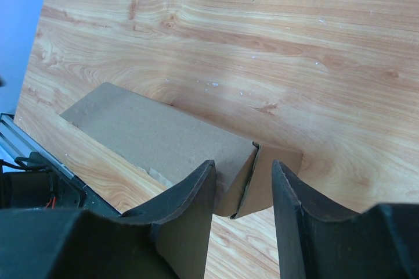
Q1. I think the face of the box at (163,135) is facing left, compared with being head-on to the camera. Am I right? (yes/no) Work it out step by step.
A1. Normal (right, down, forward): x=-0.34, y=-0.54, z=-0.77
Result: yes

